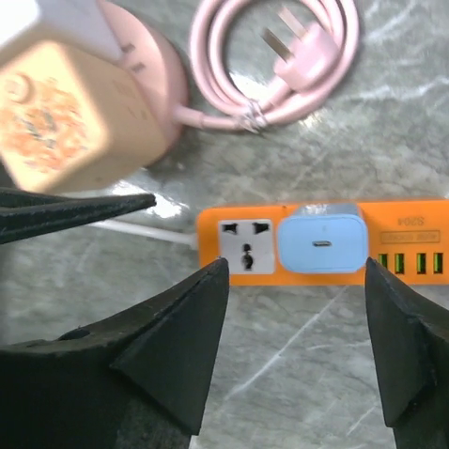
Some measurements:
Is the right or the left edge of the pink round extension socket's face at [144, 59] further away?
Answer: left
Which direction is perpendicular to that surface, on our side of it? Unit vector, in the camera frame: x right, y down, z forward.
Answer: [-0.27, 0.10, -0.96]
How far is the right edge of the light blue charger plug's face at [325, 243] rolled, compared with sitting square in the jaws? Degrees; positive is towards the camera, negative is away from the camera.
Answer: 7
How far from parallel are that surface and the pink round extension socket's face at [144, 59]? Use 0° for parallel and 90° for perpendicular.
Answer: 5°
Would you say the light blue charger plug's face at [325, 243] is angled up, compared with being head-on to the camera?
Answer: no
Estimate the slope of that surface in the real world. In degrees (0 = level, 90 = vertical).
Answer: 0°
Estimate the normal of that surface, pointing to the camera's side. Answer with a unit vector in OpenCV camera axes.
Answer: [-0.34, 0.14, -0.93]
